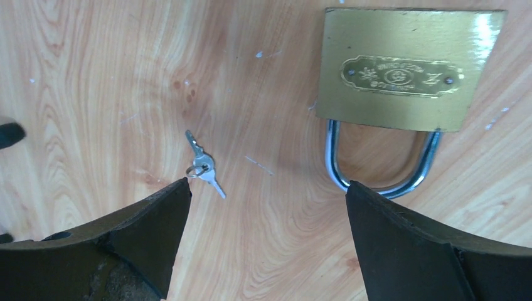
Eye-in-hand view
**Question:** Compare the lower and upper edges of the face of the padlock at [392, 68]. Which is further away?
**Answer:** the lower edge

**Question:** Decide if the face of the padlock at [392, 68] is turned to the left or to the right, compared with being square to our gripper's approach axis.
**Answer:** left

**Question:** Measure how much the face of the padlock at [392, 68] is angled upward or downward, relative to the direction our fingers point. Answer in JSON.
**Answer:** {"direction": "up", "degrees": 20}

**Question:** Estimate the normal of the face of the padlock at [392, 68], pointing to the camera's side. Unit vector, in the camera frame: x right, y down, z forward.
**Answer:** x=-0.32, y=0.48, z=-0.82

